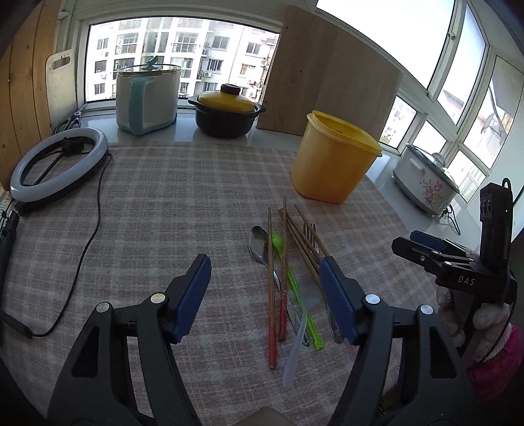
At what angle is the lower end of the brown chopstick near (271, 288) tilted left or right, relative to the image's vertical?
1 degree right
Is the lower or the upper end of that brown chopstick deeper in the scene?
The upper end
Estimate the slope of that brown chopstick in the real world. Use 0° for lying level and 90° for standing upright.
3 degrees
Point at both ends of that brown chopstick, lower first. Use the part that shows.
(272, 368) and (269, 207)
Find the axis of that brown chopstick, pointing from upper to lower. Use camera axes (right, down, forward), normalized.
(0.00, 0.74, -0.67)
